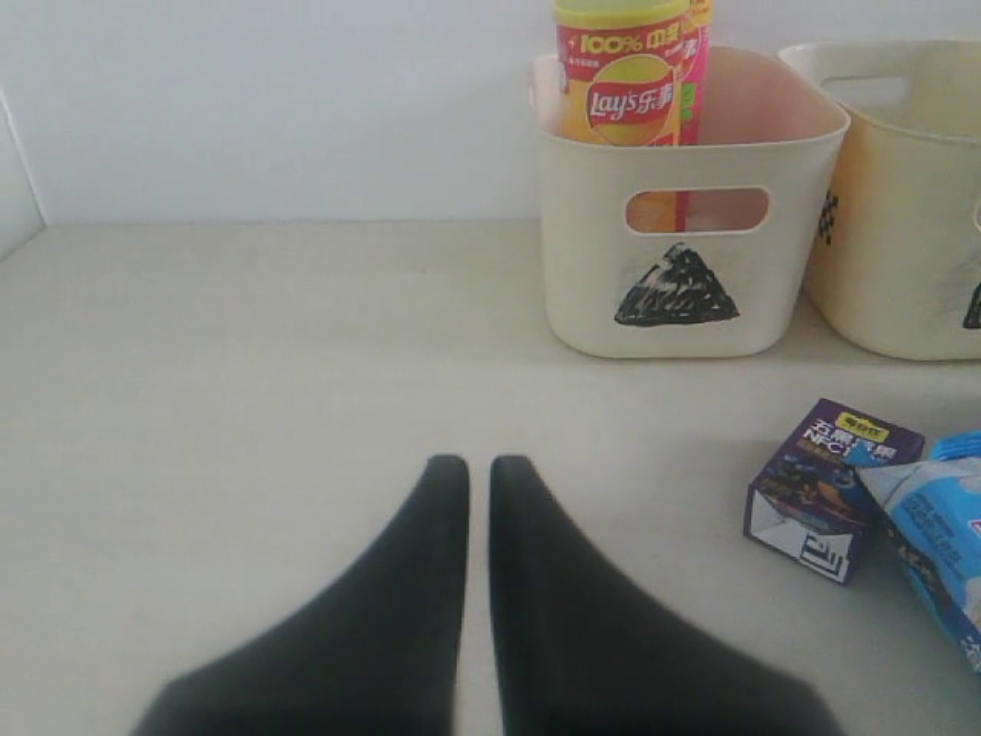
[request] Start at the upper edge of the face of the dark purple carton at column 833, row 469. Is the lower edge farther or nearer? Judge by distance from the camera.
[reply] nearer
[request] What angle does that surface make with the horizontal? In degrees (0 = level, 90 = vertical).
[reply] 2 degrees
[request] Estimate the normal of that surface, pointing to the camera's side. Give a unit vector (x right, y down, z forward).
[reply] x=-0.03, y=-0.81, z=-0.58
